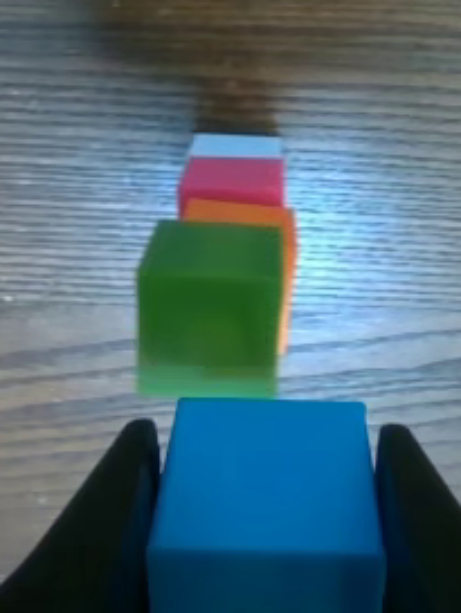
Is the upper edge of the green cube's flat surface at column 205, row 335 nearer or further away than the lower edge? nearer
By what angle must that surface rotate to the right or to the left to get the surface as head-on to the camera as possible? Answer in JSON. {"turn": "right", "degrees": 7}
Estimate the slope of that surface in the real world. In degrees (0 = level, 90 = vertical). 4 deg
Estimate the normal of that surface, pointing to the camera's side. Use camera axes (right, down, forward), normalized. (-0.07, 0.37, -0.93)
